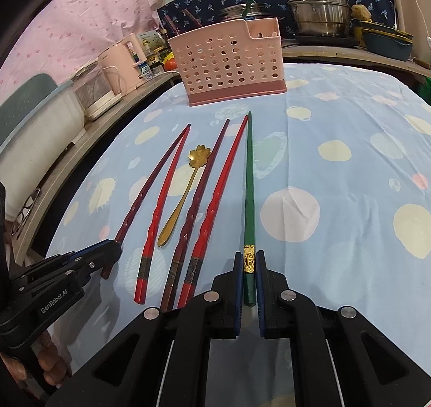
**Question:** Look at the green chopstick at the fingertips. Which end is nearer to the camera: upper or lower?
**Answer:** The lower end.

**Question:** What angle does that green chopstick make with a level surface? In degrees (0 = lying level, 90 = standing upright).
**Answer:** 2 deg.

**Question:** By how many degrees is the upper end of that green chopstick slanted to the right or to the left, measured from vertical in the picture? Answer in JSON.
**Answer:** {"direction": "none", "degrees": 0}

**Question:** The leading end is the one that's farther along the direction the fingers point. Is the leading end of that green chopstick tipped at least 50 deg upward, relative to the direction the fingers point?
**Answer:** No.

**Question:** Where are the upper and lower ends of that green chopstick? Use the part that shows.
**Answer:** (249,111) and (249,306)

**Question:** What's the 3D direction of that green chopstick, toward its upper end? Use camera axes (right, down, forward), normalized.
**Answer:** (0.11, -0.77, 0.62)

